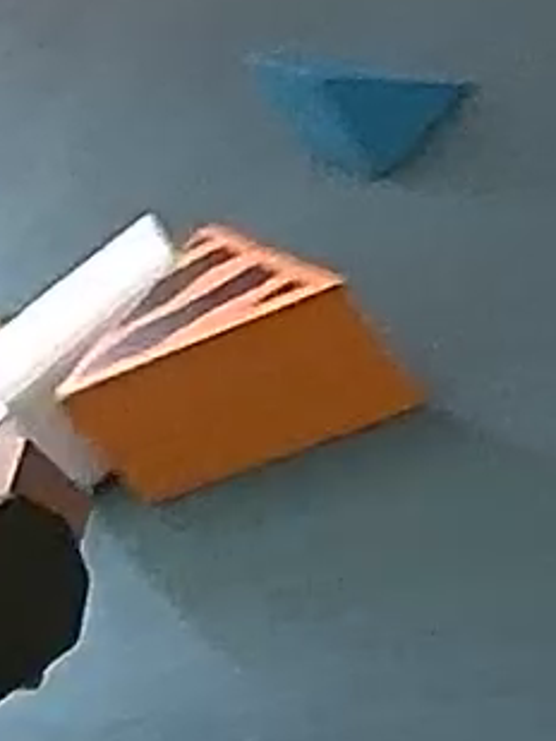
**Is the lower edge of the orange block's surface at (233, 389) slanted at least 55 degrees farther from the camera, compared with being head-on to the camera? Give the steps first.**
Normal (right, down, forward): [-0.09, 0.71, -0.70]
Result: No

